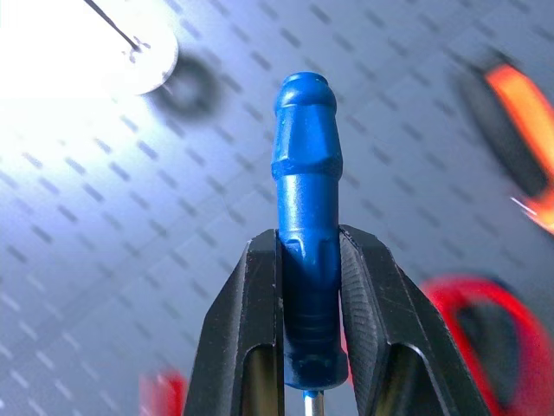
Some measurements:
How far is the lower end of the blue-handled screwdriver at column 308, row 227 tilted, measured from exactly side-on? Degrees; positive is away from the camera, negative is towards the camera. -7
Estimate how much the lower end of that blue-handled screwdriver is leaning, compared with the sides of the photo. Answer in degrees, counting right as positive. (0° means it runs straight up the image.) 2
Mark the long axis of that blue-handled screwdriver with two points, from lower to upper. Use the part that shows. column 313, row 390 and column 303, row 72
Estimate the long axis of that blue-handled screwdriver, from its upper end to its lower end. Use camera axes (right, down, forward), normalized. (0.02, 0.99, -0.17)
